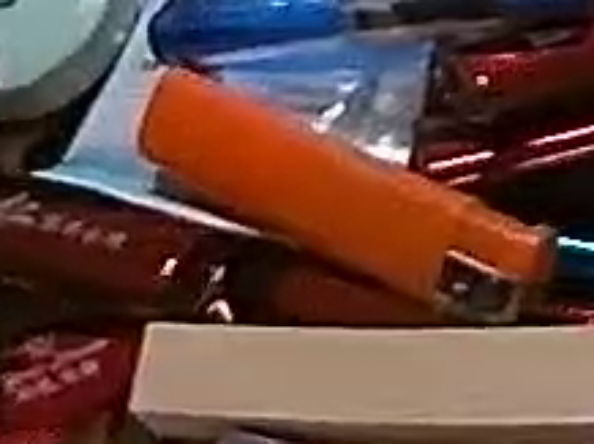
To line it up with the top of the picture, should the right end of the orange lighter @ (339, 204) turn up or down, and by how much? turn it 26 deg up
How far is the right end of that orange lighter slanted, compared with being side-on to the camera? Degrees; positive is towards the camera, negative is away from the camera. 29
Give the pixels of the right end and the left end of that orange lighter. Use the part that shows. (540, 295) and (141, 104)
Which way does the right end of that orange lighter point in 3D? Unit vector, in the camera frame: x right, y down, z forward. [0.78, 0.39, -0.49]
